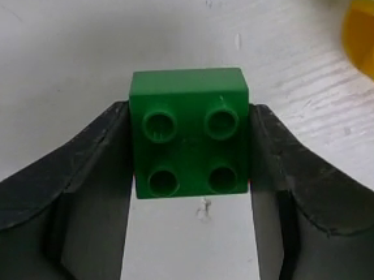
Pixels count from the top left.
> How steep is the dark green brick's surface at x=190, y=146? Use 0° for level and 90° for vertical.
1 degree.
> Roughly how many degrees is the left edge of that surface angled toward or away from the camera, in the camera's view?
3 degrees toward.
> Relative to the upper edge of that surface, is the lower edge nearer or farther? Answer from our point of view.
Farther.
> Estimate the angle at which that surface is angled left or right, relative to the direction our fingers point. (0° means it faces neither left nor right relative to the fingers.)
6 degrees right.
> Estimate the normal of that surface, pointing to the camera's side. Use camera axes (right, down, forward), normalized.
x=0.04, y=0.36, z=-0.93
